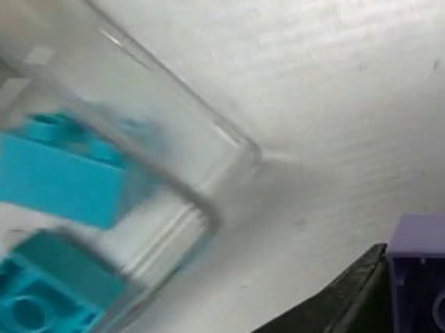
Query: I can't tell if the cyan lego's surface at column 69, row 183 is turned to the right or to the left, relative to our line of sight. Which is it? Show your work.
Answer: Normal (right, down, forward): (-0.27, 0.25, -0.93)
Result: To the left
